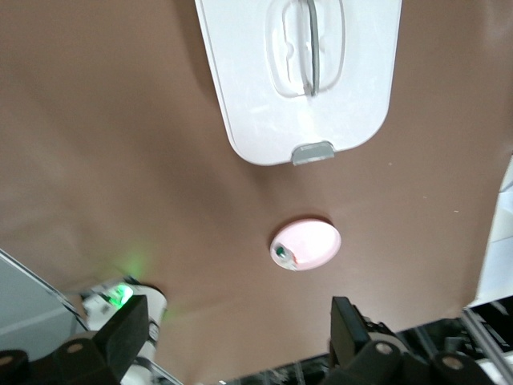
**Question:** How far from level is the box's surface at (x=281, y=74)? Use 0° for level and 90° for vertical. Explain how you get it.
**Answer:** Normal (right, down, forward): (0.13, 0.60, -0.79)
Up: (0.13, 0.60, -0.79)
Result: 0°.

